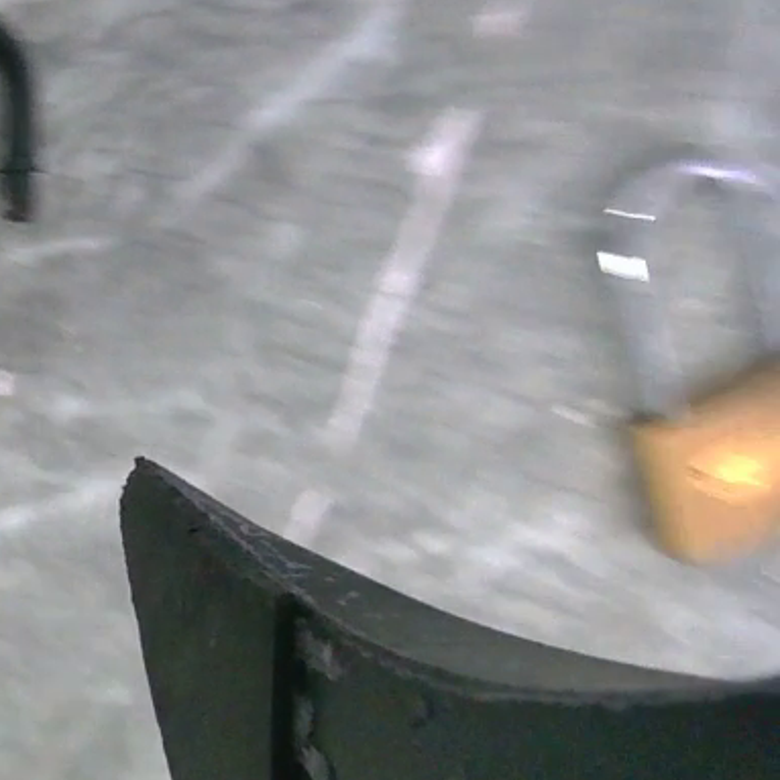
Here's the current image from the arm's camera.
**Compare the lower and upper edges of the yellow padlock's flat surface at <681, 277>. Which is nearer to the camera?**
the upper edge

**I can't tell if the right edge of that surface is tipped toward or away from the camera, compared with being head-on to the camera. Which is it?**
away from the camera

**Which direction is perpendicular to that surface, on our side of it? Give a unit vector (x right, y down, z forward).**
(0.55, 0.21, -0.81)

